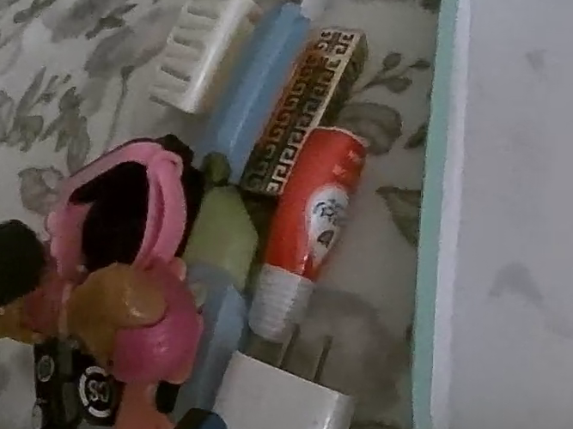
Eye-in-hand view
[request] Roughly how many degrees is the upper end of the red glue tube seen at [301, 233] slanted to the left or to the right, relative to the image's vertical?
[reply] 19° right
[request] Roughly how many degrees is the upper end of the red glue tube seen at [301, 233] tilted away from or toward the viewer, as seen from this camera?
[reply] 3° away
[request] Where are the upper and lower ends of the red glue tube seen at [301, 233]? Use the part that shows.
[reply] [340, 128] and [267, 340]
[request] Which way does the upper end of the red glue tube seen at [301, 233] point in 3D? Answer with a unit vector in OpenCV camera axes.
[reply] (0.33, -0.94, 0.08)
